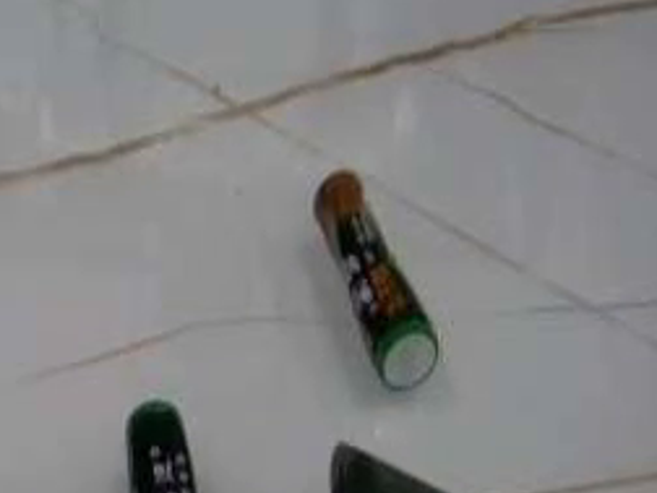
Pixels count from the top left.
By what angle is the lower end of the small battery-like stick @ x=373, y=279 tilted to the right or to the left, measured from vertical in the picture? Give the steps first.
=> Ends: lower x=418, y=381; upper x=328, y=178
Result: right by 24°
